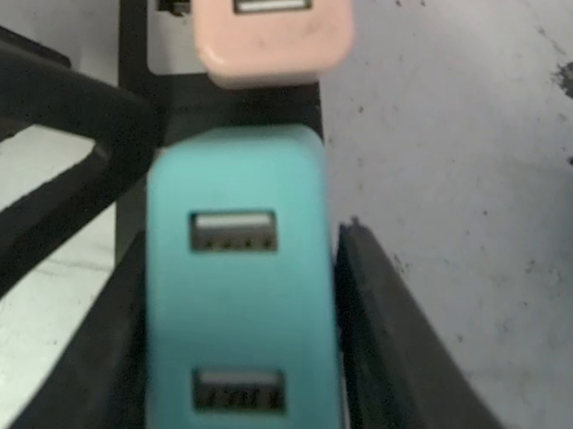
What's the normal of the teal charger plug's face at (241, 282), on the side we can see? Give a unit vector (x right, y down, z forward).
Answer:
(-0.05, 0.21, -0.98)
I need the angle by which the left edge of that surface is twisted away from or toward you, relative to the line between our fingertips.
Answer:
away by 8 degrees
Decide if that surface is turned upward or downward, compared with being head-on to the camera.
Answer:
down
